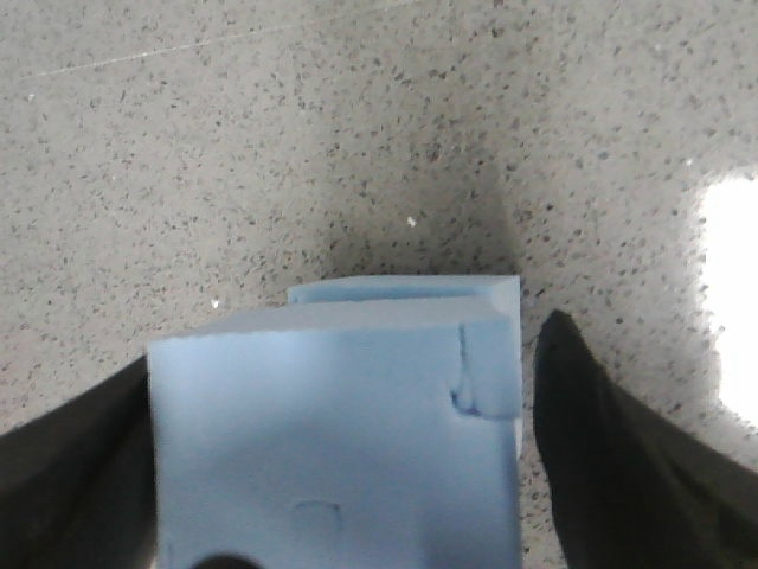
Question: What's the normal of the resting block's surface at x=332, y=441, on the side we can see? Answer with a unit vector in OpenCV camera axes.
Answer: (-0.04, 0.07, -1.00)

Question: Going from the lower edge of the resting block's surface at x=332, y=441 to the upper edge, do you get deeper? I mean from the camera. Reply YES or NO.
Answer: NO

